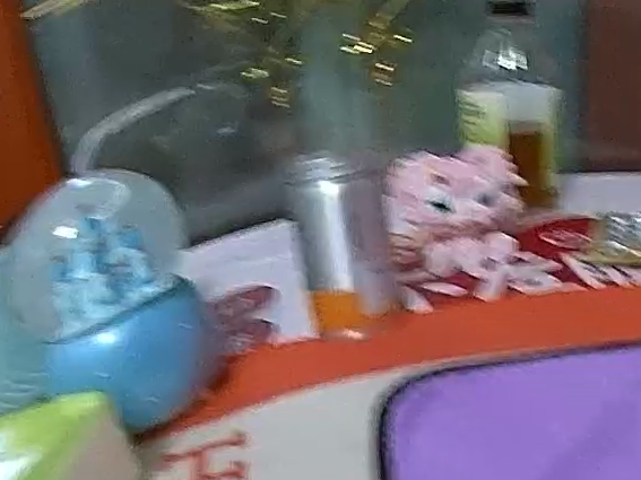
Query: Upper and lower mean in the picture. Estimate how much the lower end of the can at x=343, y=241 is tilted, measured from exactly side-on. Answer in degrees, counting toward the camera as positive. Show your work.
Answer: Ends: lower x=362, y=336; upper x=327, y=148
Axis, upper to lower (right, down, forward): x=0.22, y=0.96, z=0.16
Result: -10
